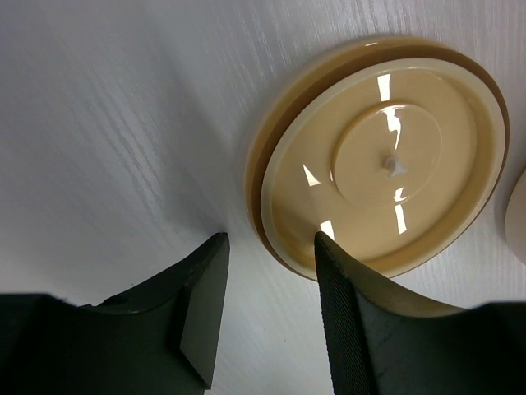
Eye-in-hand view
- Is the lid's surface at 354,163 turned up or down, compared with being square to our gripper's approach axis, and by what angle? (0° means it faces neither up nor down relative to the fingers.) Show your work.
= Normal (right, down, forward): x=0.15, y=0.56, z=-0.81
Fingers: x=0.02, y=-0.76, z=0.65
Result: Up by 15 deg.
